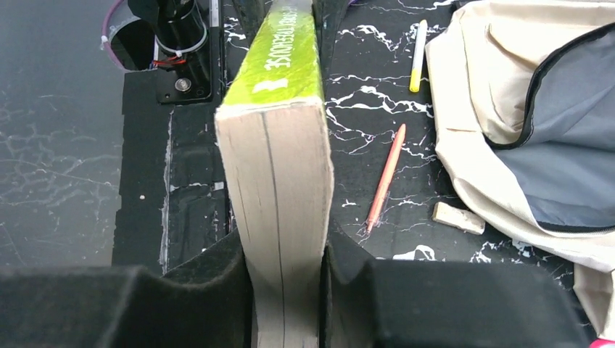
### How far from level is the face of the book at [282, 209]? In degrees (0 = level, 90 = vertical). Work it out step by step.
Normal (right, down, forward): x=0.01, y=0.49, z=-0.87
Up: x=0.04, y=-0.37, z=-0.93
Result: 51 degrees

